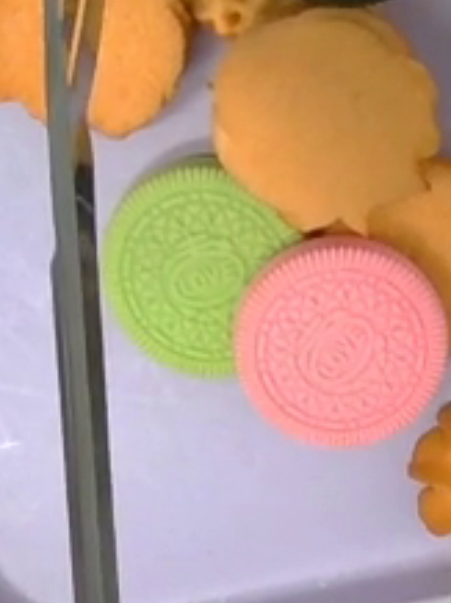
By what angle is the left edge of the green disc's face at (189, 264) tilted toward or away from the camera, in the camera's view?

10° away from the camera

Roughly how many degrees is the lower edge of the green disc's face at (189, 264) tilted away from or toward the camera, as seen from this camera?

18° away from the camera

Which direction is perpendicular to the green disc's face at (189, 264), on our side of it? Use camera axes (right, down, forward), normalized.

[-0.13, 0.33, -0.93]

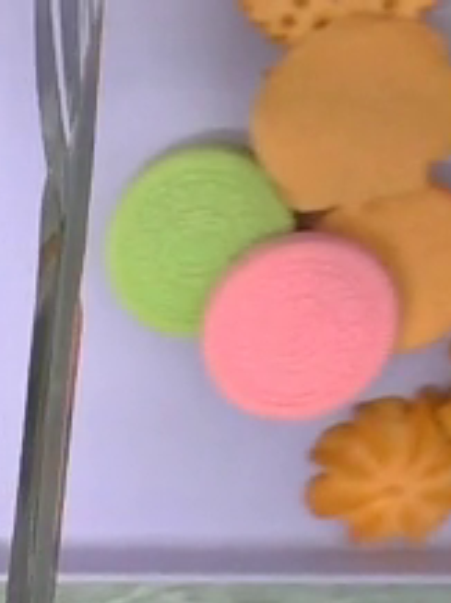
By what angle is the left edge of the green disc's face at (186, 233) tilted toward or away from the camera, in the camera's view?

2° away from the camera

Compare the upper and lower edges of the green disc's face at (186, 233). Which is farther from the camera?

the lower edge

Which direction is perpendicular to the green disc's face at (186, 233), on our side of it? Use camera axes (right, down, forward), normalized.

[-0.01, 0.24, -0.97]

